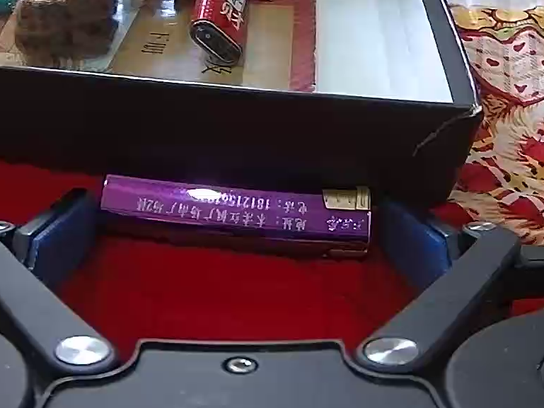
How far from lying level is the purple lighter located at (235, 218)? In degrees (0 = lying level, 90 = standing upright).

3 degrees

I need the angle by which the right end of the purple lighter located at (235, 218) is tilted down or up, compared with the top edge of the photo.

Down by 6 degrees

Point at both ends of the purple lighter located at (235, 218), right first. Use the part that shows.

(370, 229) and (100, 200)

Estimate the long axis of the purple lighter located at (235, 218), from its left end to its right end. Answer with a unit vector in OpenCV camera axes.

[0.99, 0.10, -0.06]

